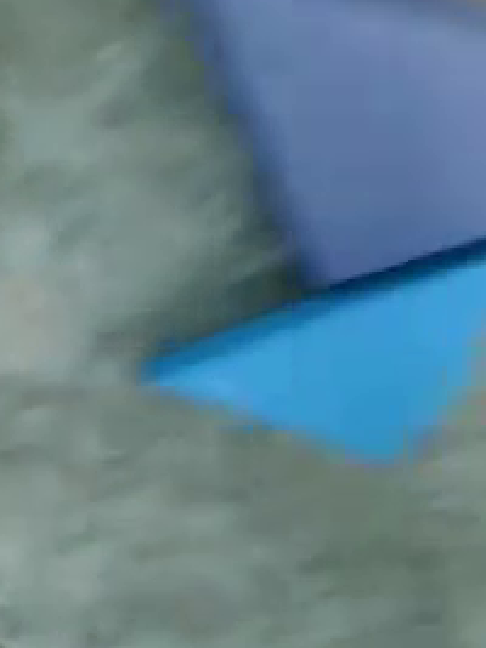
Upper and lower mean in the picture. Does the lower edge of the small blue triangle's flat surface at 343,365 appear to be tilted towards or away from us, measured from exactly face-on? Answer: away from us
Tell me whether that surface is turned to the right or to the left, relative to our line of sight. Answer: to the right
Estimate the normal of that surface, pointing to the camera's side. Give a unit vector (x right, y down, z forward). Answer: (0.44, 0.39, -0.81)
